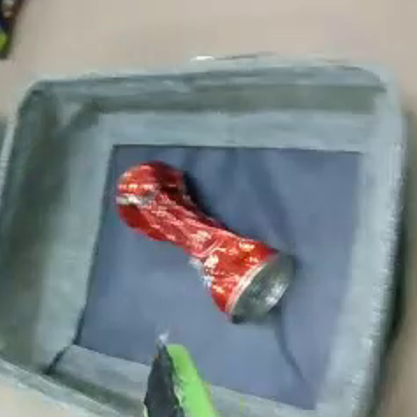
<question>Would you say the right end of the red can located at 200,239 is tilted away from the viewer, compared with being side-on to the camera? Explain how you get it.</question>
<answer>Ends: right 277,304; left 121,174
Axis, left to right (right, down, forward): x=0.70, y=0.53, z=-0.48
Result: no</answer>
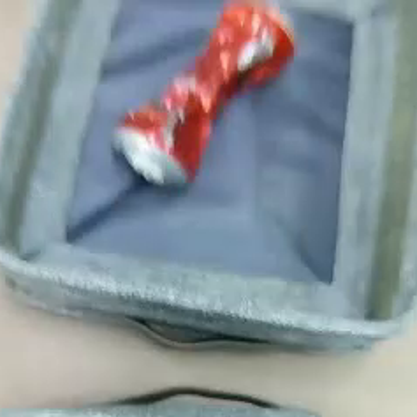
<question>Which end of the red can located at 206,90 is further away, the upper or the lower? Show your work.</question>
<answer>Ends: upper 282,14; lower 134,170
Axis, lower to upper (right, down, forward): x=0.57, y=-0.72, z=0.41
Result: the upper end</answer>
